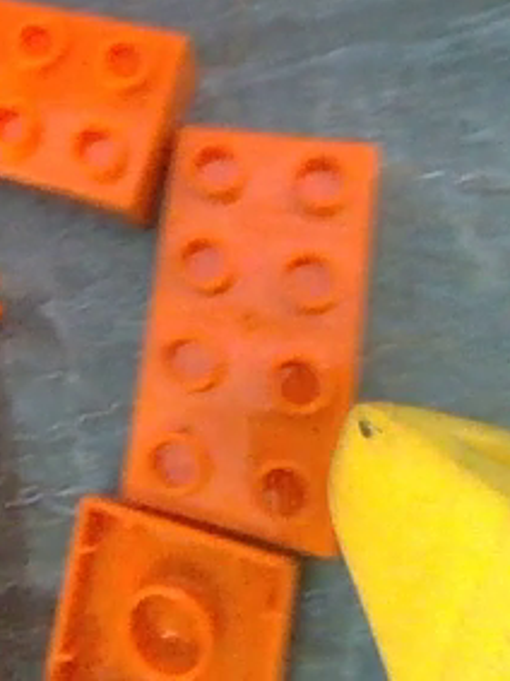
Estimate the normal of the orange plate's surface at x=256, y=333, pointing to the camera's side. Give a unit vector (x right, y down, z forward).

x=-0.06, y=-0.08, z=-0.99

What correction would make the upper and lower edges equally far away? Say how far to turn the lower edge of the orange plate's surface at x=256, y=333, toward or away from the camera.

turn it 5° away from the camera

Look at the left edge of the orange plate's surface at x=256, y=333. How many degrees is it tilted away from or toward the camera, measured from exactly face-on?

3° away from the camera

